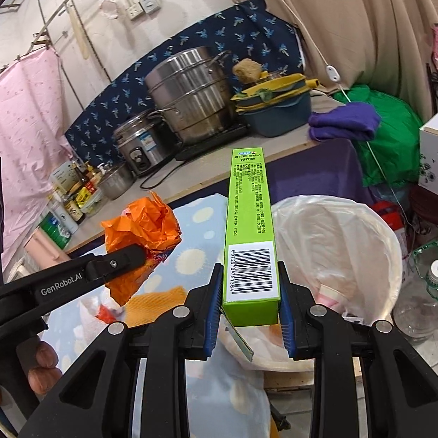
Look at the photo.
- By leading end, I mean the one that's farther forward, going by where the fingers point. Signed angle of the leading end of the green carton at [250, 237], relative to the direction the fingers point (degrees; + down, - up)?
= -30
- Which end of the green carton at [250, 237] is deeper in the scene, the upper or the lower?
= Upper
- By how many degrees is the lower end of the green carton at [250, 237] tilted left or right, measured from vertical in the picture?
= Right by 1°
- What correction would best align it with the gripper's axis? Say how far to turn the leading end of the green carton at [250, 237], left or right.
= Turn it right by 1°
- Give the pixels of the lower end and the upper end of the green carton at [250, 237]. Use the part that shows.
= [251, 326] and [248, 147]
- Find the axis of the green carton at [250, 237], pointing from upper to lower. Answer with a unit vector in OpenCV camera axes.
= [-0.09, 0.71, -0.70]
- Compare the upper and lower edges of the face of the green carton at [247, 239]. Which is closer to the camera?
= Lower
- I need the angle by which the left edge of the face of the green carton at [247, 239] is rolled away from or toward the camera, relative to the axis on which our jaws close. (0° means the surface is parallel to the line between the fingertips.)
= Away by 6°
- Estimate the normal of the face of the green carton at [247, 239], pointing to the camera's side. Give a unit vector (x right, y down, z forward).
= [-0.20, -0.70, -0.69]
